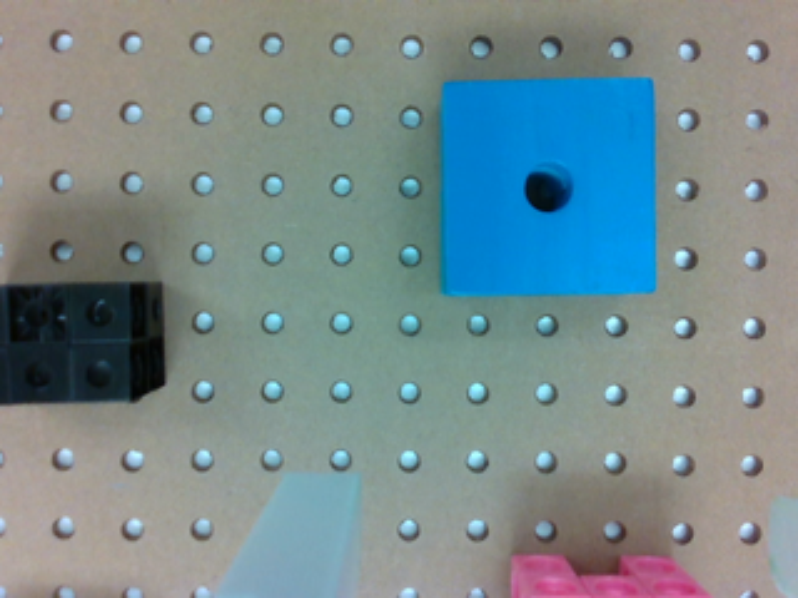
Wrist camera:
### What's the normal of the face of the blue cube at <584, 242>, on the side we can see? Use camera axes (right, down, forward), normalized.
[0.01, 0.01, -1.00]

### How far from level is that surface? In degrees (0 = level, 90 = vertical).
1°

